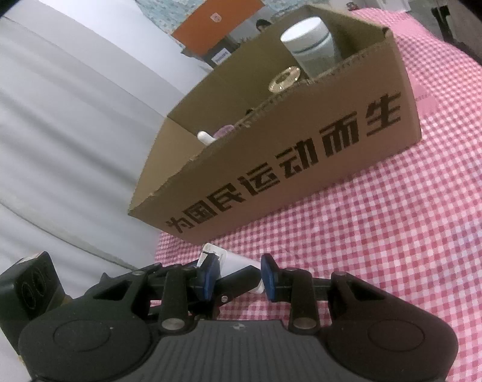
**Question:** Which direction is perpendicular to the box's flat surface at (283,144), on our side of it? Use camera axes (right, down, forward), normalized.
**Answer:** [0.02, 0.80, -0.61]

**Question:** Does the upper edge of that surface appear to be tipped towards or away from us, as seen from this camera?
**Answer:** towards

